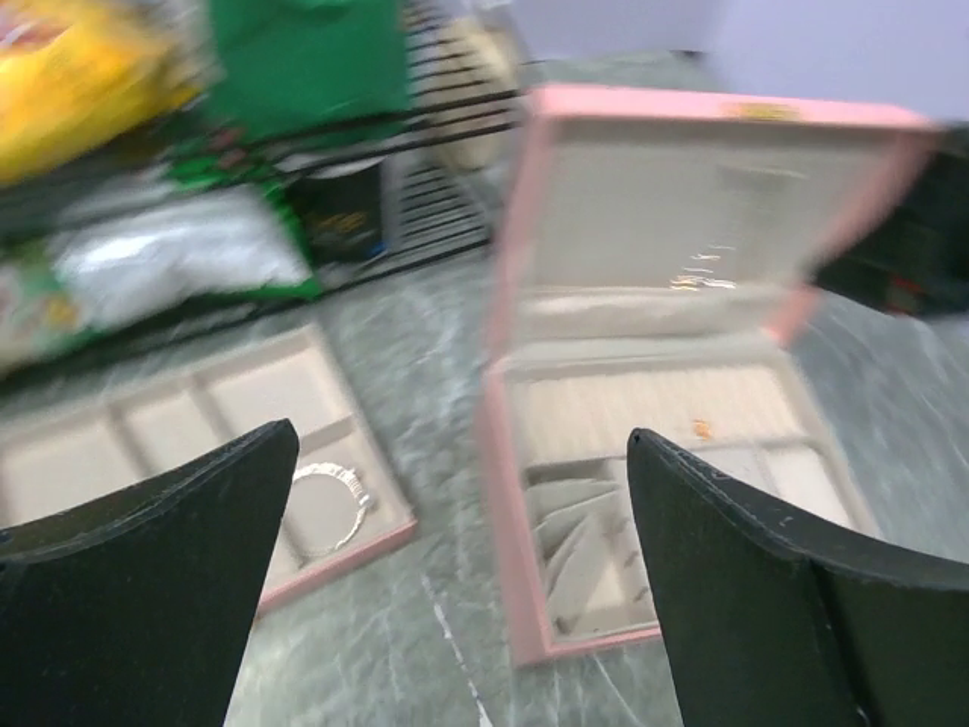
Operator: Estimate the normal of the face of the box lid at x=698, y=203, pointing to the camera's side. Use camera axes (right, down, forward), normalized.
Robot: [0.18, 0.81, -0.56]
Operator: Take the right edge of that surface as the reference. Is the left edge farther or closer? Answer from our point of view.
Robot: closer
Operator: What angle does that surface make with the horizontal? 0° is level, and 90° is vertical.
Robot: 85 degrees
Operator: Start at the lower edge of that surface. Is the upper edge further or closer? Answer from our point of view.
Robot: closer
